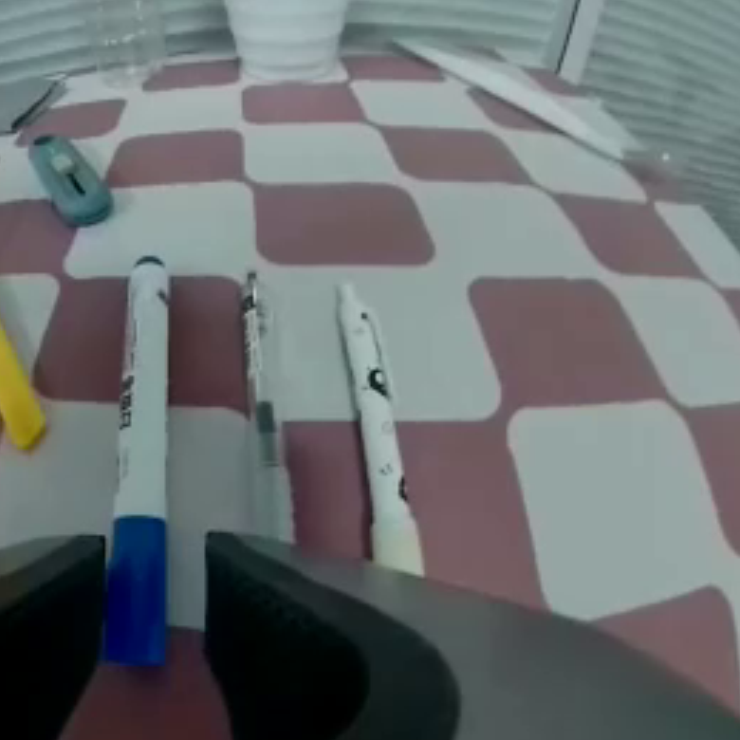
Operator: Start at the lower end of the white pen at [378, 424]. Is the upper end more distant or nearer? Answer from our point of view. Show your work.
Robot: Ends: upper [348, 282]; lower [398, 576]
Axis, lower to upper (right, down, forward): x=-0.17, y=-0.84, z=0.51
Result: More distant
